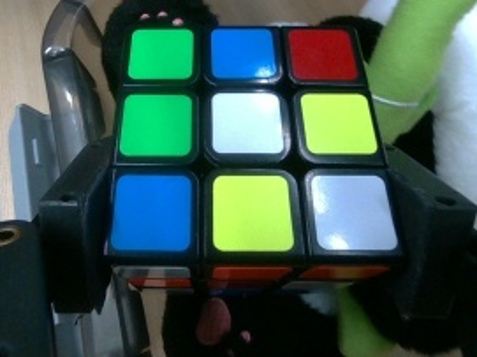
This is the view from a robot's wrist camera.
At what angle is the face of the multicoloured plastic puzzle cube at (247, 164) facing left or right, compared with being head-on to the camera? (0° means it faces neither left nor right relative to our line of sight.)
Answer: Right by 5°.
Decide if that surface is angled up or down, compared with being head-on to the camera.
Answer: Up.
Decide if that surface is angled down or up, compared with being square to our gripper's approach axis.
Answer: Up.
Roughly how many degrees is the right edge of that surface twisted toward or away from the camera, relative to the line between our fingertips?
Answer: Toward by 3°.
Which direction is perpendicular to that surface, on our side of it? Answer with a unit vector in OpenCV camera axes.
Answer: [0.05, -0.33, -0.94]
